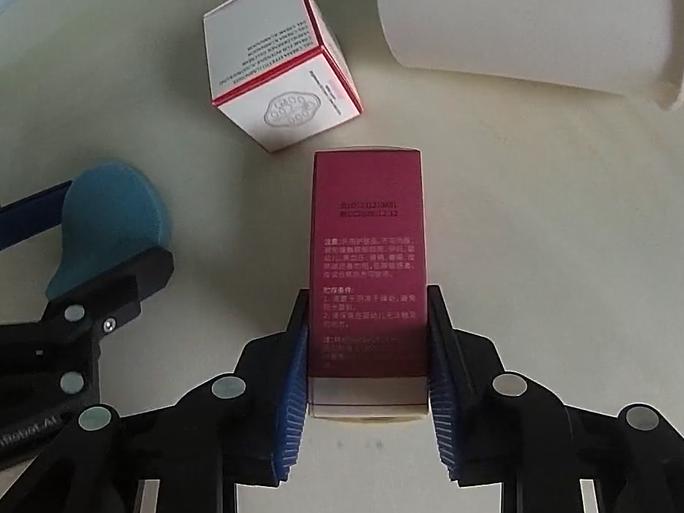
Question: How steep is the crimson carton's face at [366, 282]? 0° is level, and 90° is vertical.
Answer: 8 deg

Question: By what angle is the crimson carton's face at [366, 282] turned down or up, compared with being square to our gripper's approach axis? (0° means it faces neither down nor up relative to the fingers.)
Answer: 39 deg up

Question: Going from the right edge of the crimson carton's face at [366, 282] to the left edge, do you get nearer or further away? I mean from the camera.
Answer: further away

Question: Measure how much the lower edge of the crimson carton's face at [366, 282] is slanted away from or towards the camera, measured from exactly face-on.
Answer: 12 deg towards the camera

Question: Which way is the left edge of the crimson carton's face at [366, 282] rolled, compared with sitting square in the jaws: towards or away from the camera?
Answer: away from the camera

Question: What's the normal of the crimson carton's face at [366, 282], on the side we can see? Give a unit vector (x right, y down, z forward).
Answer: (-0.21, -0.27, -0.94)

